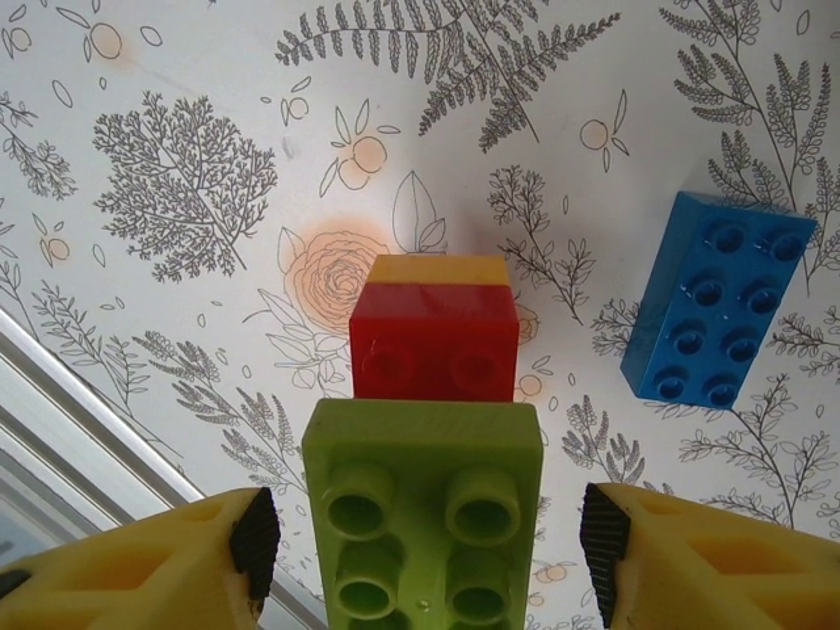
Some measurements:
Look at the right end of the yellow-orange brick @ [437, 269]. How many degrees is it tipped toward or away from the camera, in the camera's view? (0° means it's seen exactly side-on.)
Away from the camera by 4°
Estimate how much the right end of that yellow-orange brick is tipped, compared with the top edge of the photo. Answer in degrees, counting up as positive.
-1
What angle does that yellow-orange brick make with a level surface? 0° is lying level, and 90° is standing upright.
5°
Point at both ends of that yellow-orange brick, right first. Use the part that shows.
[509, 271] and [367, 268]
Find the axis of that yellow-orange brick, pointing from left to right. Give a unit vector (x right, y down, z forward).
[1.00, 0.02, 0.03]
